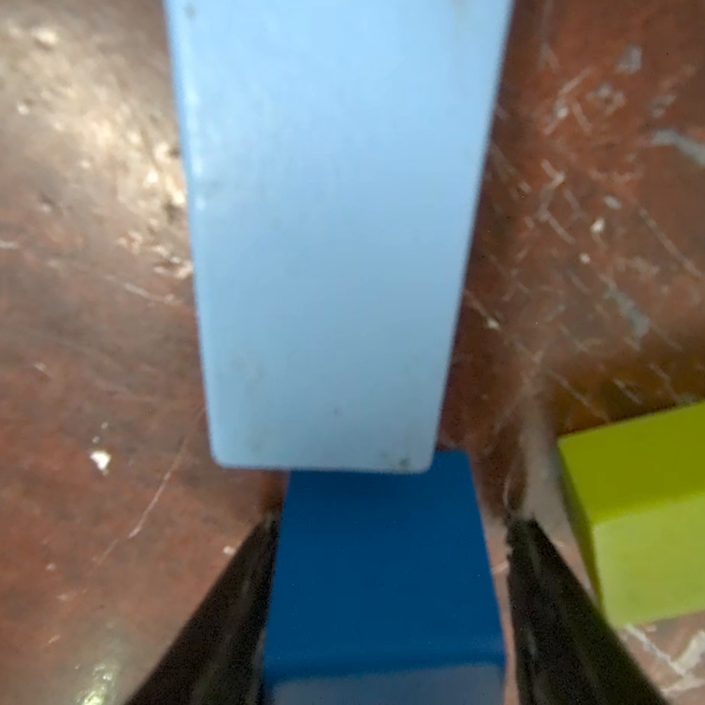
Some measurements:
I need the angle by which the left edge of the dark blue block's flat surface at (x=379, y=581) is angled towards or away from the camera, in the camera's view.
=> 2° towards
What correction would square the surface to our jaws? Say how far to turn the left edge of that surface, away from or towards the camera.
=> turn it 3° away from the camera
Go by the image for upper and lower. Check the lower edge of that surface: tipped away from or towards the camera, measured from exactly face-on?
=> towards
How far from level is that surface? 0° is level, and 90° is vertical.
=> 89°
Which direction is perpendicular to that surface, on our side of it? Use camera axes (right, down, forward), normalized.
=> (0.00, -0.75, -0.66)
